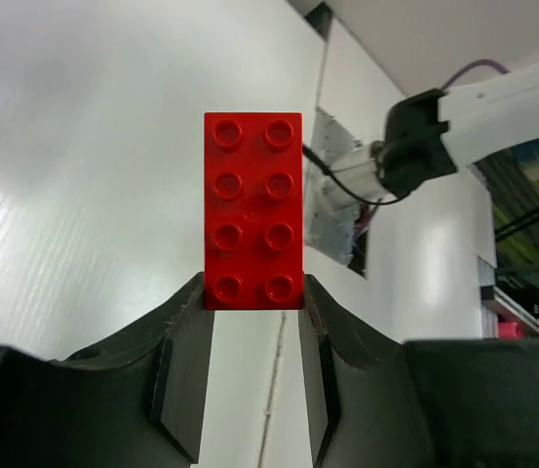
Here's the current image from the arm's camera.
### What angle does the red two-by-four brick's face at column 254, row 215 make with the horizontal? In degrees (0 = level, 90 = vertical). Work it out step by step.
Normal (right, down, forward): [-0.01, -0.01, -1.00]
Up: [0.65, -0.23, -0.72]
Result: 44°

